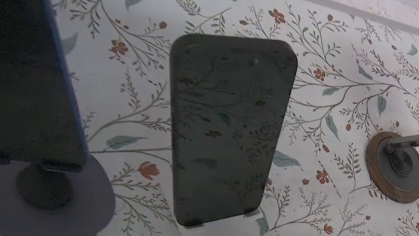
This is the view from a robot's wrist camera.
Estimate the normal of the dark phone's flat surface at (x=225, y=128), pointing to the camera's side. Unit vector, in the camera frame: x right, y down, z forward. x=0.32, y=0.68, z=-0.66
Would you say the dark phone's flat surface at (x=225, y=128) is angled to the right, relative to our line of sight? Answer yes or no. yes
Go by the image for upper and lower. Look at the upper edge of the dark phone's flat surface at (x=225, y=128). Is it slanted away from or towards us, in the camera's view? towards
